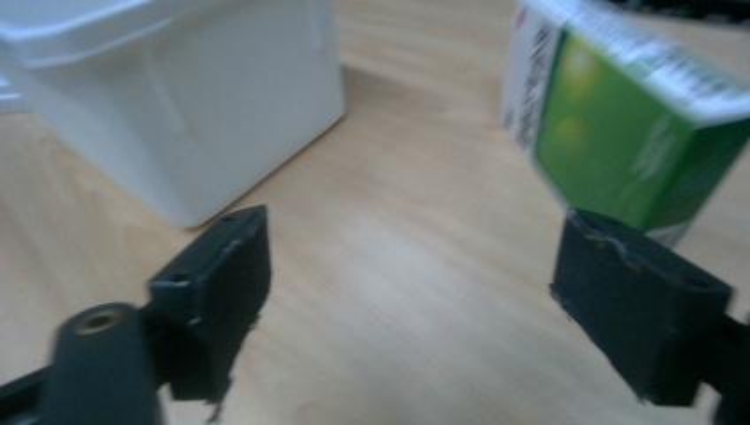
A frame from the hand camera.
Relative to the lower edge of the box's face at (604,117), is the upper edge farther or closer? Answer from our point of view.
Closer
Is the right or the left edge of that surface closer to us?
The right edge
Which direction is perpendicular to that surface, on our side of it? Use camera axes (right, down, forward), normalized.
x=-0.97, y=0.22, z=-0.06
